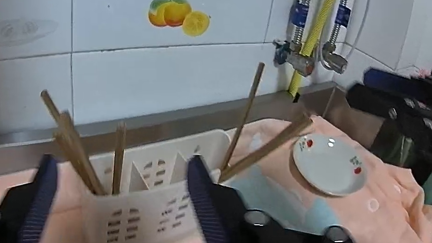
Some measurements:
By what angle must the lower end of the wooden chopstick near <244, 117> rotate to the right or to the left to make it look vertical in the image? Turn it 21° to the right.
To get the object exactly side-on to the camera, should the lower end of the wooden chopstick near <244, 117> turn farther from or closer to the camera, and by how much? Turn it 14° closer to the camera.
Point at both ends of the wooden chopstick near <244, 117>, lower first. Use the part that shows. <221, 170> and <263, 62>
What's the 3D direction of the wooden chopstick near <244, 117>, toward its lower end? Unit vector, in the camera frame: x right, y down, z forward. (-0.33, 0.90, 0.28)
